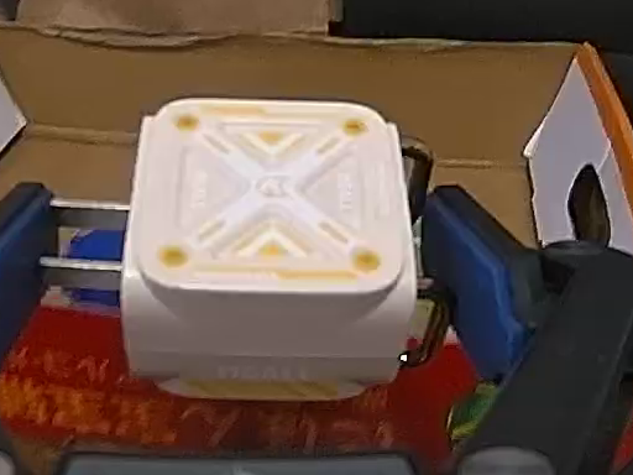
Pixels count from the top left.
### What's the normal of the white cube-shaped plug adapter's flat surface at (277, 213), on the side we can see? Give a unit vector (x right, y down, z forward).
[0.08, -0.65, -0.76]

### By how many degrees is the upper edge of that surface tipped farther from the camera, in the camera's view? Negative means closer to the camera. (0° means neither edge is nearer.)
42

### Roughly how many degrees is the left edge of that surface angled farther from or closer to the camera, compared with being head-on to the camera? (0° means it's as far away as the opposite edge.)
4° closer to the camera

